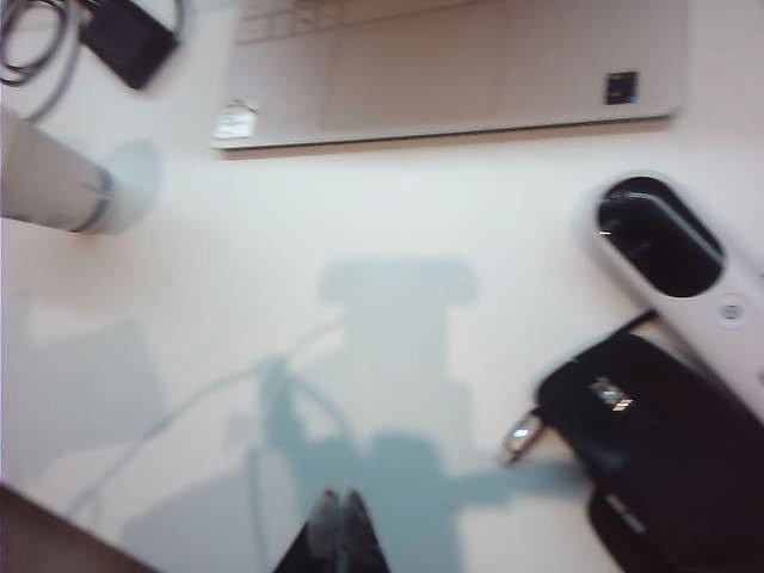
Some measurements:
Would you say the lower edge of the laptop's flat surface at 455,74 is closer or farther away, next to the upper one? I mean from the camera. closer
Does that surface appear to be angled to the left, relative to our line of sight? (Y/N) Y
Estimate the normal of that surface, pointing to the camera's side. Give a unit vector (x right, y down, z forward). x=-0.41, y=-0.22, z=-0.89
